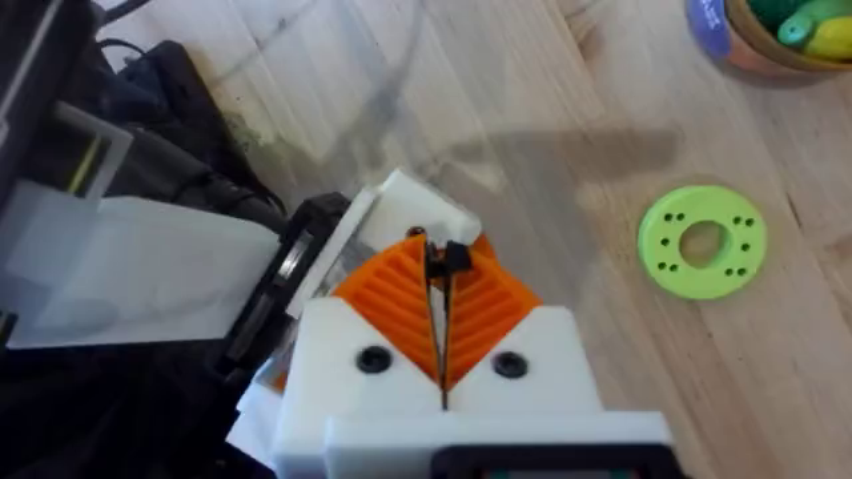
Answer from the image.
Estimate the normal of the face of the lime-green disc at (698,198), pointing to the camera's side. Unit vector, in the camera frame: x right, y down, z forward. (-0.16, 0.19, -0.97)
